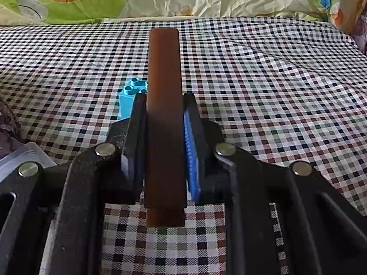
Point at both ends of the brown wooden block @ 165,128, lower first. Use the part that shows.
164,227 and 166,28
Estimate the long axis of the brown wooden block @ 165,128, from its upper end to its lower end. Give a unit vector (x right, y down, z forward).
[0.03, 0.93, -0.35]
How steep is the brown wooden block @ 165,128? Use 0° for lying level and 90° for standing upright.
23°
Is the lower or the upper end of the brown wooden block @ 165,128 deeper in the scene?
upper
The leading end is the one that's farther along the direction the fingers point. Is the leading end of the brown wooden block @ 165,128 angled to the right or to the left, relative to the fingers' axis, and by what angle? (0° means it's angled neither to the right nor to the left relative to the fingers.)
1° right
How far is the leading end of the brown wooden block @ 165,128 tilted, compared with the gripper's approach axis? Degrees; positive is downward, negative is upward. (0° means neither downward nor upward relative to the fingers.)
-31
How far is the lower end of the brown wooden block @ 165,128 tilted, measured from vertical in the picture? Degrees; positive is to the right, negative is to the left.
0
